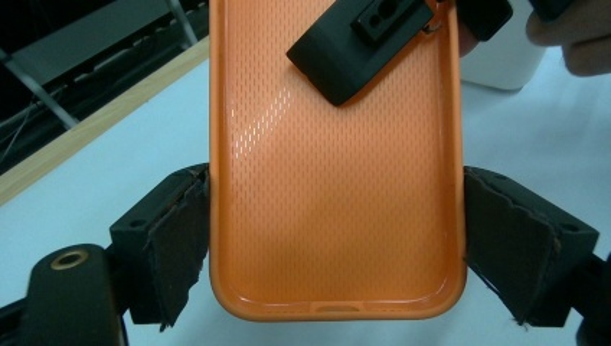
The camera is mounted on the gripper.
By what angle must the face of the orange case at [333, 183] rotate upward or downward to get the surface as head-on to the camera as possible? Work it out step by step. Normal (right, down, forward): [-0.01, -0.11, -0.99]
Result: turn it 4 degrees downward
